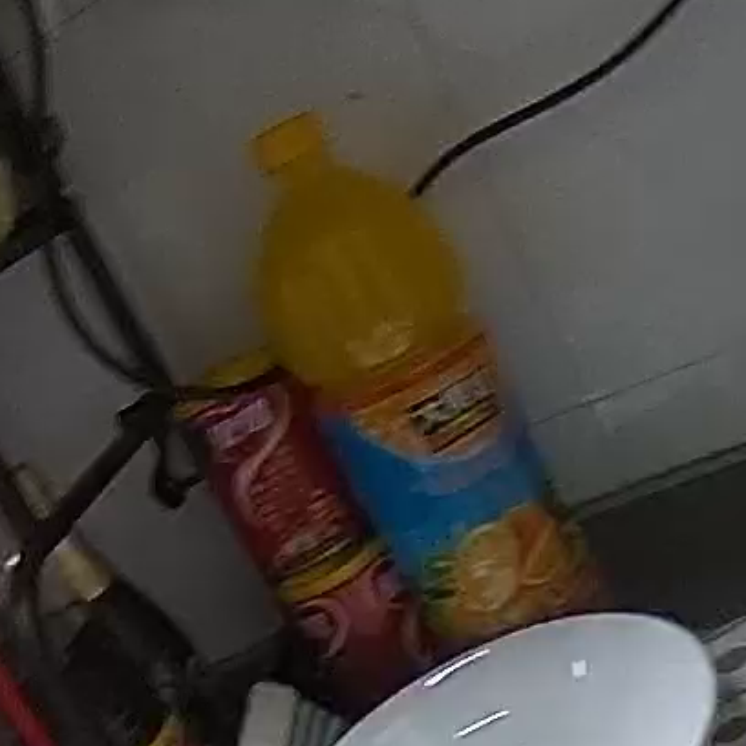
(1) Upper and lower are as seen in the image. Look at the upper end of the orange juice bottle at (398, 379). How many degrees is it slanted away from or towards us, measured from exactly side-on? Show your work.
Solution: Ends: upper (288, 117); lower (518, 643)
Axis, lower to upper (right, down, forward): (-0.42, -0.90, -0.10)
Result: towards us by 7 degrees
